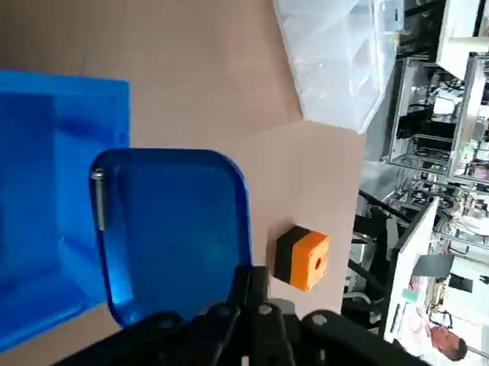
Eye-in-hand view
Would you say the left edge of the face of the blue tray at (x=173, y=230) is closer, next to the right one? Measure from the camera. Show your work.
Normal (right, down, forward): [-0.25, 0.26, -0.93]
Result: no

